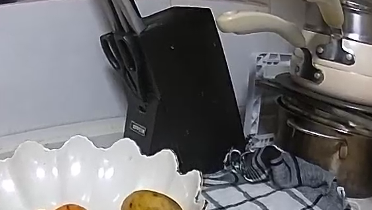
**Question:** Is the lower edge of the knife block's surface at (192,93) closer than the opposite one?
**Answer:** No

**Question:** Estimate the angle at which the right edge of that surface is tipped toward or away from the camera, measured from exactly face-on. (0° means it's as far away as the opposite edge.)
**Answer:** Away from the camera by 33°

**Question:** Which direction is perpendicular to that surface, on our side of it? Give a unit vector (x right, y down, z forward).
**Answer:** x=0.52, y=0.22, z=-0.83

